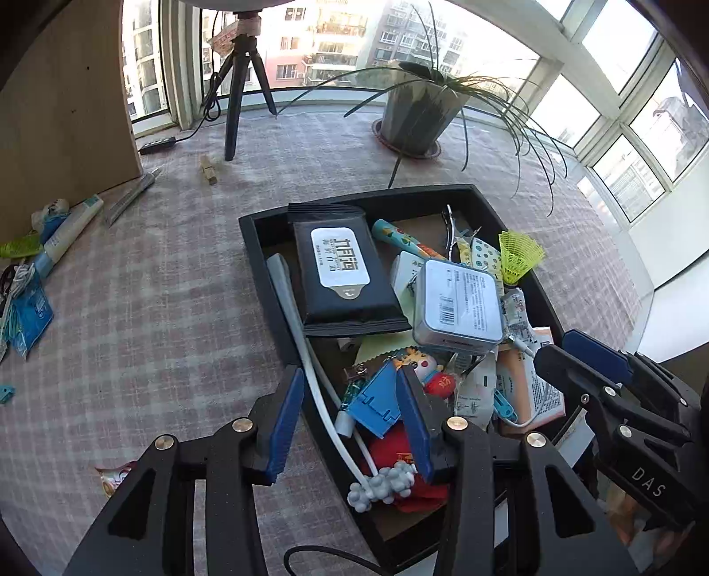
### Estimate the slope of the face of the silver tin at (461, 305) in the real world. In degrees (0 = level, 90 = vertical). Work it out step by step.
Normal (right, down, forward): (0.12, -0.58, -0.81)
Up: (0.23, -0.44, -0.87)
Result: 11°.

